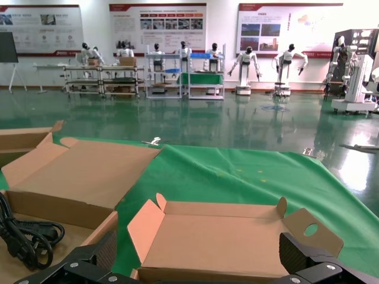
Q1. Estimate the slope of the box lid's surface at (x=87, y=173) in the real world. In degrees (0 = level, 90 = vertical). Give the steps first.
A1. Normal (right, down, forward): (0.04, -0.91, -0.41)
Up: (0.03, -0.94, -0.34)
Result: 5°

